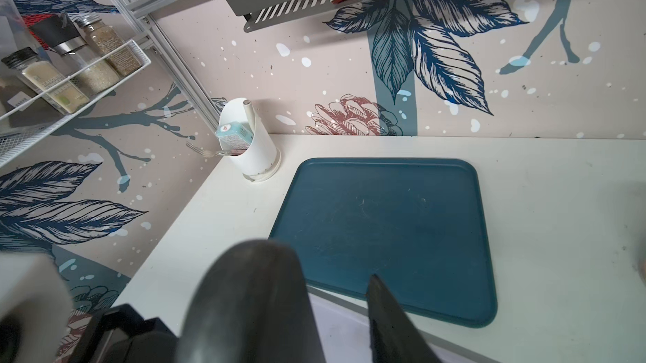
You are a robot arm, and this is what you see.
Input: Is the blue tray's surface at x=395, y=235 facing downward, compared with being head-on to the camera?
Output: Nope.
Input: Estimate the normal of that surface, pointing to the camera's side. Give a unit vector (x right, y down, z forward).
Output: [-0.29, -0.60, -0.74]
